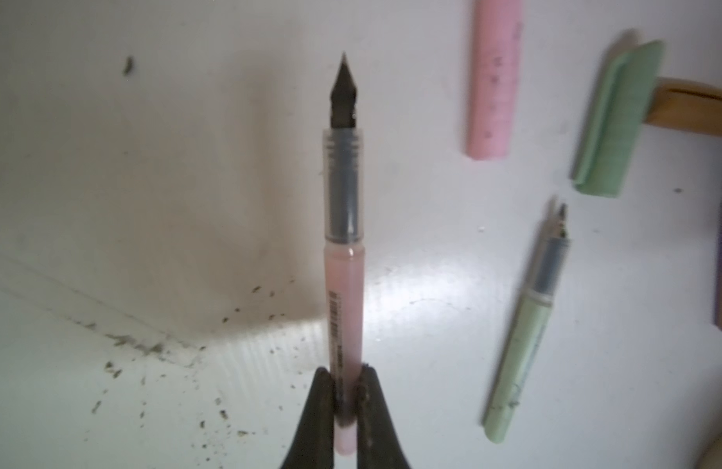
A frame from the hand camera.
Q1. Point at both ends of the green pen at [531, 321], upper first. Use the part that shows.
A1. [570, 205] and [490, 440]

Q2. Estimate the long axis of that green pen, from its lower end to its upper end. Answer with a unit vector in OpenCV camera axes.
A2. x=0.18, y=-0.96, z=-0.22

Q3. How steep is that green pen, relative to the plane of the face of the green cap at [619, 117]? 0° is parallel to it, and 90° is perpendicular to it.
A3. 1°

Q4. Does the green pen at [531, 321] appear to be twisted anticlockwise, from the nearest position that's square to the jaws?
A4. no

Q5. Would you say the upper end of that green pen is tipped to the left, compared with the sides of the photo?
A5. no

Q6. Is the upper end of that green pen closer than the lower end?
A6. yes

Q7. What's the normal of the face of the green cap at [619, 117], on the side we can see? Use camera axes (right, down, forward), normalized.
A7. x=-0.21, y=0.16, z=-0.96

